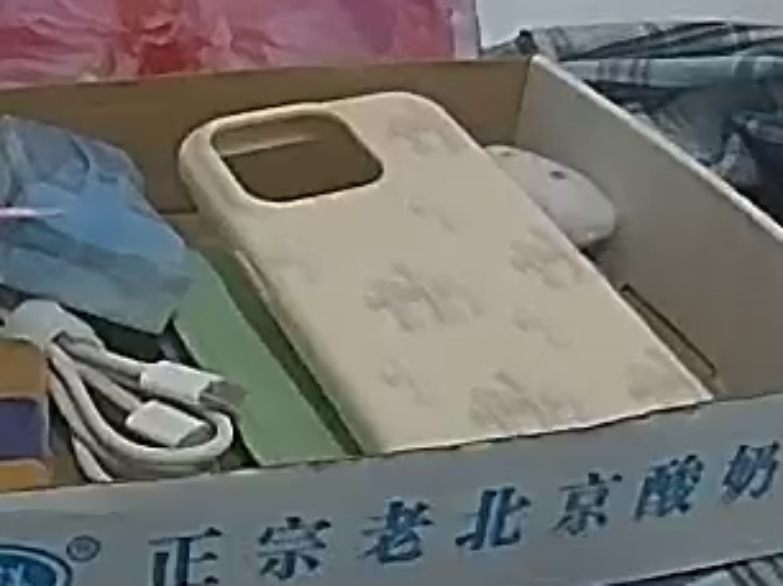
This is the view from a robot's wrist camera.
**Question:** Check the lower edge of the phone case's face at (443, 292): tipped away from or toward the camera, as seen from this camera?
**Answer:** Toward the camera

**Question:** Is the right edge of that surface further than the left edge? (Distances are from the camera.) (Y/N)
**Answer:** Y

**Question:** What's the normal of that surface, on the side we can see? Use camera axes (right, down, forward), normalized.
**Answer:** x=0.08, y=-0.80, z=-0.60

